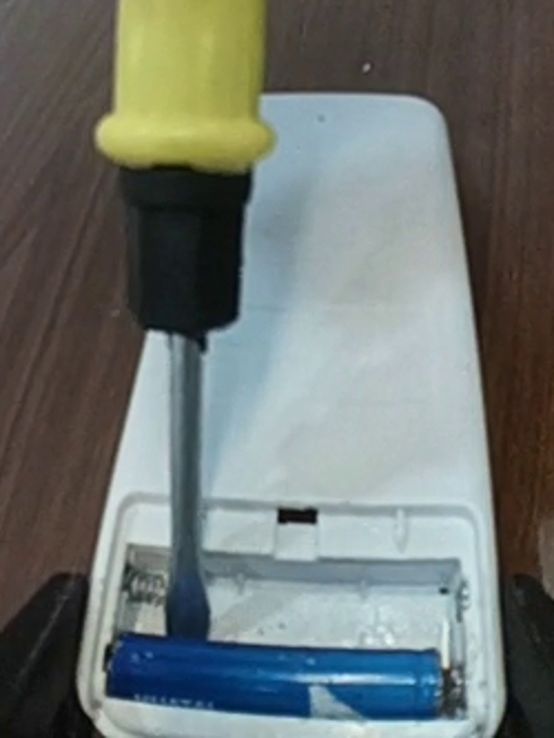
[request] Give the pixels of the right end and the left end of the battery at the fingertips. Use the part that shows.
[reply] (444, 687) and (108, 664)
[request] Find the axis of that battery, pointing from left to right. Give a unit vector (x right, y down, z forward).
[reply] x=0.99, y=0.03, z=-0.10
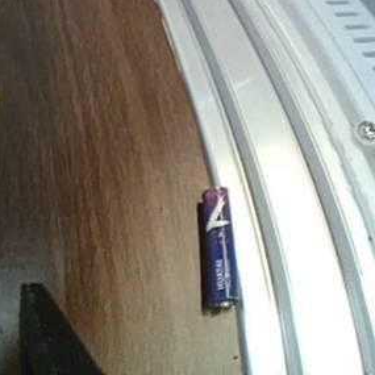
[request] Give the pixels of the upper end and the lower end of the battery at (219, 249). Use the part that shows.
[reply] (214, 188) and (221, 310)
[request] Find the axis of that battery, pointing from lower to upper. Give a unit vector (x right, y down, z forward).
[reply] x=-0.08, y=-0.86, z=0.50
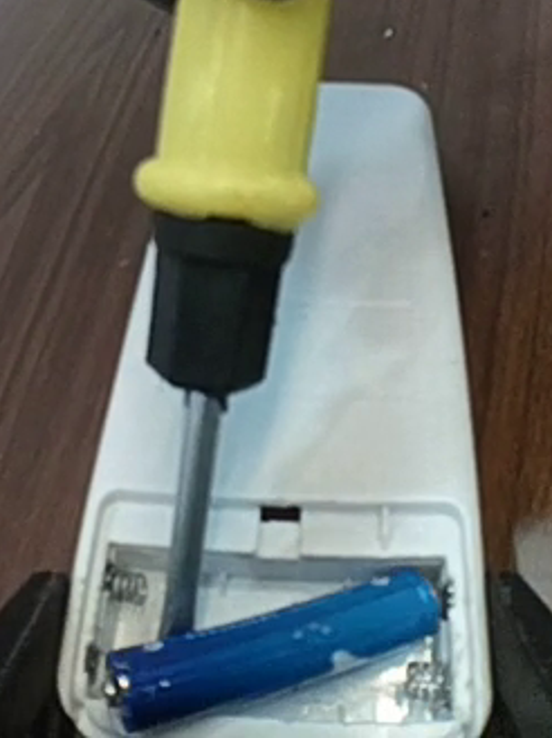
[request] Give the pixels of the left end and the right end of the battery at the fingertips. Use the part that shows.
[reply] (107, 696) and (440, 597)
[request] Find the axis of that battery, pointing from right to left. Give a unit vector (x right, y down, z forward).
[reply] x=-0.95, y=0.24, z=-0.21
